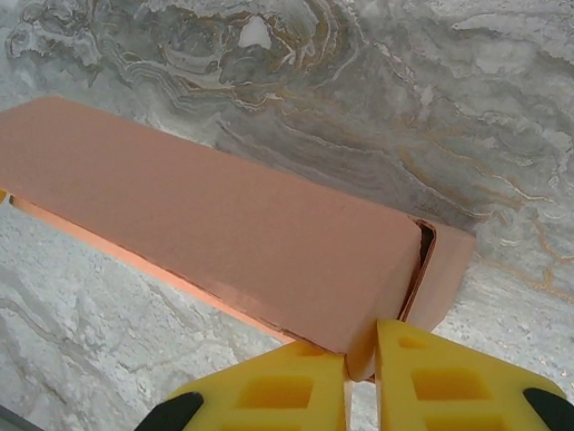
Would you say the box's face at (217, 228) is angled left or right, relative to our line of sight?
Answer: left
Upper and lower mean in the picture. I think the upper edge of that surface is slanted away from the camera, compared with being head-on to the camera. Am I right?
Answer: yep
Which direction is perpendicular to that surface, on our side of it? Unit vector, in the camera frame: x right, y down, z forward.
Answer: [-0.11, -0.71, -0.70]
